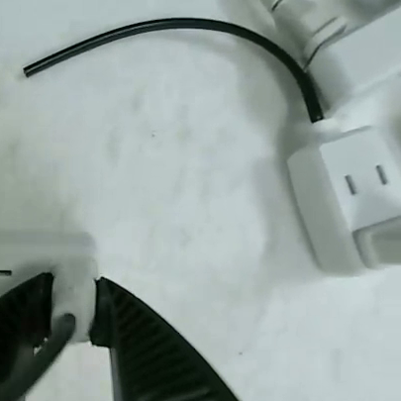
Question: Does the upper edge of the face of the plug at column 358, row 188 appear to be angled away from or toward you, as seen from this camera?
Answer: away

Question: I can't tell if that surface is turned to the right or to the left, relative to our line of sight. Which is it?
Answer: right

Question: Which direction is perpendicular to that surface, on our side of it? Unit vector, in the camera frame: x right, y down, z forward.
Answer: x=0.30, y=-0.11, z=-0.95

